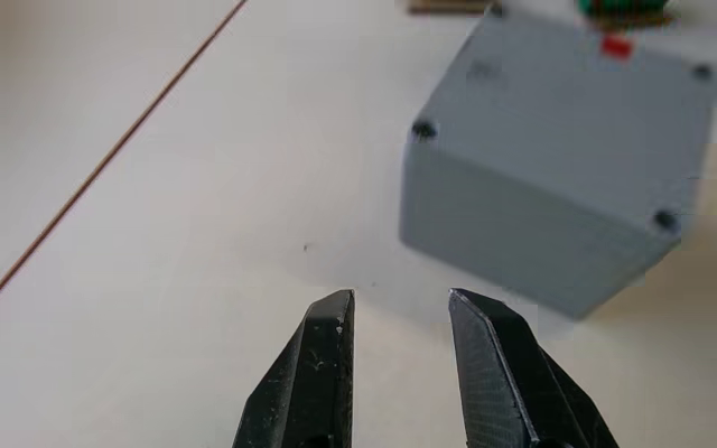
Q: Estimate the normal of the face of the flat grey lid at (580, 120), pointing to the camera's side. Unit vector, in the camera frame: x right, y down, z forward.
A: [0.02, -0.55, -0.84]
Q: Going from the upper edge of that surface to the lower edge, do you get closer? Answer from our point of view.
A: Yes
